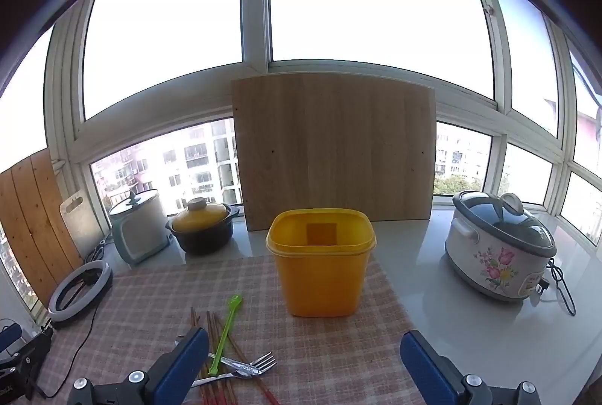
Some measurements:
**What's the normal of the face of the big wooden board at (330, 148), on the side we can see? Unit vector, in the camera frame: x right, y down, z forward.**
(0.08, 0.26, -0.96)

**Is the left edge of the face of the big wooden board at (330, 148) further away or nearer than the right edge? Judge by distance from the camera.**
Nearer

